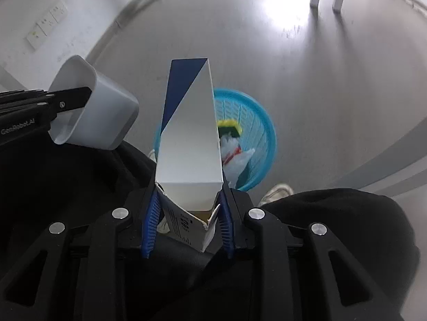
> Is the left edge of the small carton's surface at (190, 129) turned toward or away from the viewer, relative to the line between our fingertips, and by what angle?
away by 6 deg
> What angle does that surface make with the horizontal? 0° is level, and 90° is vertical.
14 deg
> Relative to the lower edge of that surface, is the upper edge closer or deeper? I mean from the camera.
deeper
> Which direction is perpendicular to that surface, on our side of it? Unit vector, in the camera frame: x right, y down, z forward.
(-0.01, -0.49, -0.87)
